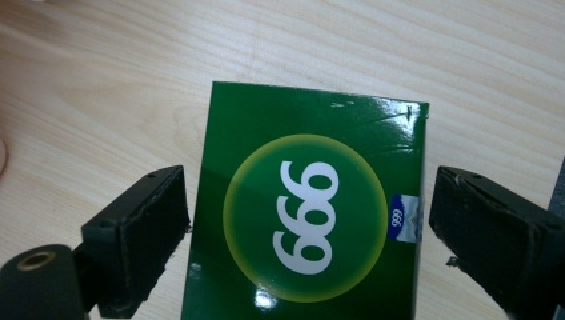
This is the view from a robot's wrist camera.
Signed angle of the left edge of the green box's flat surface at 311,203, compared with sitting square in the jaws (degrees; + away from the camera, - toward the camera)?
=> 4
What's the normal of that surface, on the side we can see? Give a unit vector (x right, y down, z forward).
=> [-0.05, -0.08, -1.00]
